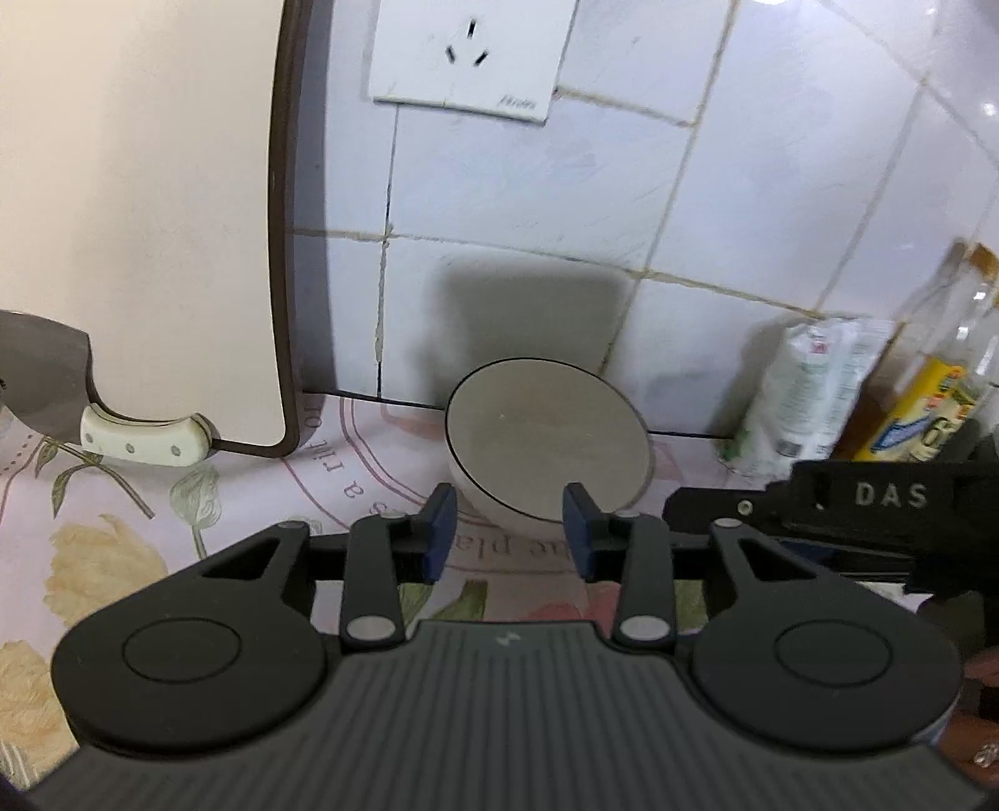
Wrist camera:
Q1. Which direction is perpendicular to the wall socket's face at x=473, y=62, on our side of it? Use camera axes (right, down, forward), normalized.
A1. (0.04, 0.75, -0.67)

